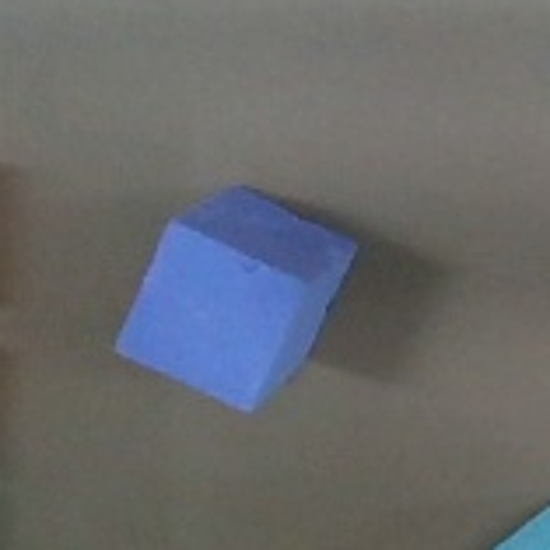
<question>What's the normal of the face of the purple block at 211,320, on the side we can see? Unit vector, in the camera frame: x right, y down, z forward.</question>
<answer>(-0.38, 0.30, -0.88)</answer>
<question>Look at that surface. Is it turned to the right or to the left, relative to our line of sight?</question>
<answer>Left.</answer>
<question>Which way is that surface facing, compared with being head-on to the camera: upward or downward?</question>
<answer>Down.</answer>
